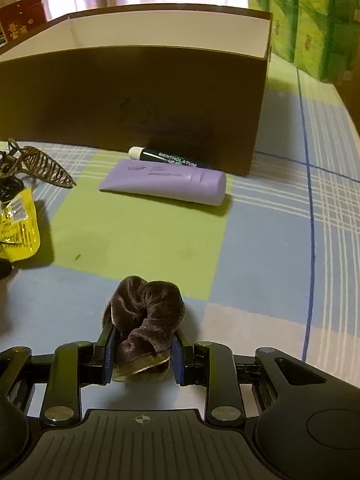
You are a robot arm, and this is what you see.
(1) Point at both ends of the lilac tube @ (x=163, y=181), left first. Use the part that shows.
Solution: (x=100, y=172) and (x=225, y=192)
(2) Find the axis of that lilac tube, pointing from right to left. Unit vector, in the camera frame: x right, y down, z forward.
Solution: [-0.89, -0.24, 0.38]
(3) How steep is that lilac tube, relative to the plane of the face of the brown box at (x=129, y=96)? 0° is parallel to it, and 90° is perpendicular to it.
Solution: 5°.
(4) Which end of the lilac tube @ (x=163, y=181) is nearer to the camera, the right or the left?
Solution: Right.
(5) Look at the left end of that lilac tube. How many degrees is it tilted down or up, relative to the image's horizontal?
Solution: 9° up.
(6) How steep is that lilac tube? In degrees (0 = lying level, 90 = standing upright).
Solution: 10°.
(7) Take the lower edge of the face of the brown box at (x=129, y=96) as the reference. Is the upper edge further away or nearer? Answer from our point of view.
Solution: Nearer.
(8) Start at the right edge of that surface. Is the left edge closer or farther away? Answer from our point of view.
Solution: Farther away.
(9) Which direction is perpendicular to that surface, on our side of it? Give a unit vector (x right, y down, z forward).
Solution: [-0.33, 0.79, -0.51]
